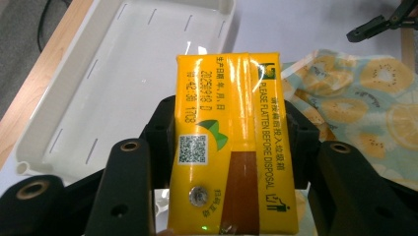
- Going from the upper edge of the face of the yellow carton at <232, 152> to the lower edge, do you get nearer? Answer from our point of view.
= Yes
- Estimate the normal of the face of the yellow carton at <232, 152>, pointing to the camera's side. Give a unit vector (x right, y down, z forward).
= (-0.03, -0.30, -0.95)
